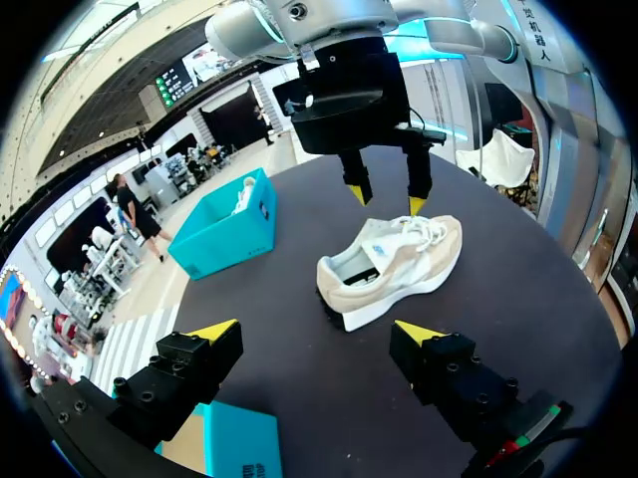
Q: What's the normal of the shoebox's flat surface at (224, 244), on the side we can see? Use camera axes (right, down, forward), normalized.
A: (0.17, 0.60, -0.78)
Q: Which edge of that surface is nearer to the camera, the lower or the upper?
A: upper
